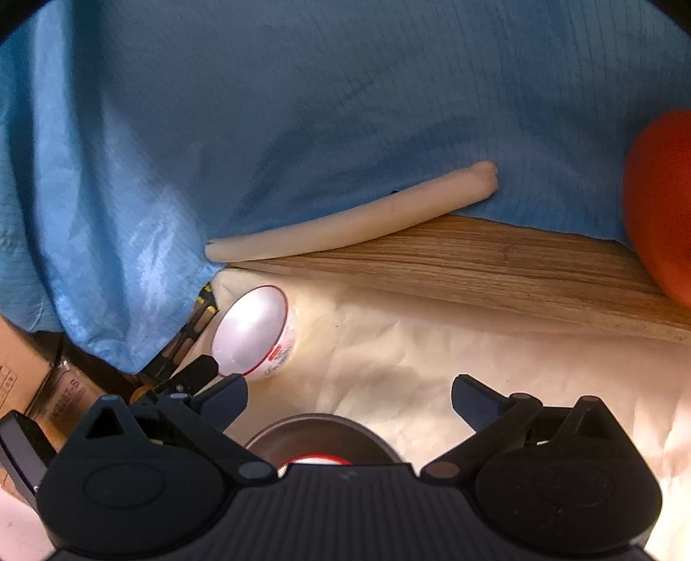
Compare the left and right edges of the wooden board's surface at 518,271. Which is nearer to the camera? the right edge
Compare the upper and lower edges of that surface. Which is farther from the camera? the upper edge
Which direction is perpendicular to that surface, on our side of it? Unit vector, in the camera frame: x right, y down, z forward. (-0.54, -0.52, -0.66)
